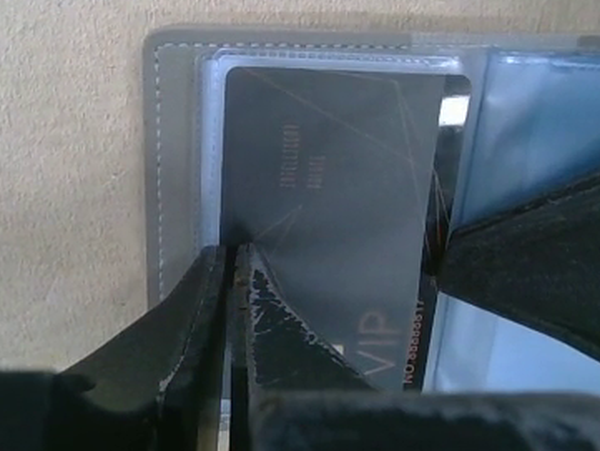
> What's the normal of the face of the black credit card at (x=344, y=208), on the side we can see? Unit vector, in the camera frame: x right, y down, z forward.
[0.14, 0.39, -0.91]
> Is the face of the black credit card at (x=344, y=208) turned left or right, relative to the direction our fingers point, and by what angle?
6 deg right
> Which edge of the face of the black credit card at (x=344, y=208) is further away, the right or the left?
the right edge
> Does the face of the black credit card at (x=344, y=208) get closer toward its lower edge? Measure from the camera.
no
